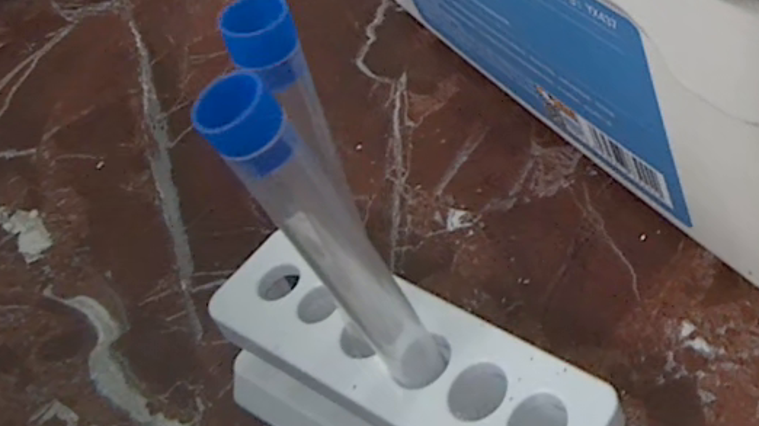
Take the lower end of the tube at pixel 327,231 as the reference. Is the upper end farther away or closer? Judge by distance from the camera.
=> Closer
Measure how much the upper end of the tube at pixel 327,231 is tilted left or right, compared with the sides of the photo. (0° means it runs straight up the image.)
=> Left by 36°
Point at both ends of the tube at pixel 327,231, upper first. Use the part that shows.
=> 216,80 and 434,379
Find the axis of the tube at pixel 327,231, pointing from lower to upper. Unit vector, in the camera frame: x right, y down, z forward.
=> x=-0.37, y=-0.55, z=-0.74
